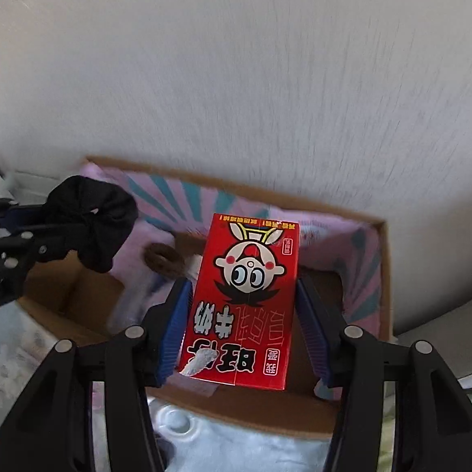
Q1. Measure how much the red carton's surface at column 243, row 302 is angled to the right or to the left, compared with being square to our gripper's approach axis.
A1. left by 2 degrees

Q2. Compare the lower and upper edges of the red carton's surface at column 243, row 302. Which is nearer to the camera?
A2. lower

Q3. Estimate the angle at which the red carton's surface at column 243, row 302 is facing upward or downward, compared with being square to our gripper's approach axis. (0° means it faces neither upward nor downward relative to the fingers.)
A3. up by 44 degrees

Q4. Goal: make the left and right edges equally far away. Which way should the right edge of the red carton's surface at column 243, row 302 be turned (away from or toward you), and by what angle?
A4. turn it away from me by 1 degree

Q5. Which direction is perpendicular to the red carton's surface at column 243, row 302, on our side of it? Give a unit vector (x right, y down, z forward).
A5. (-0.04, -0.43, -0.90)

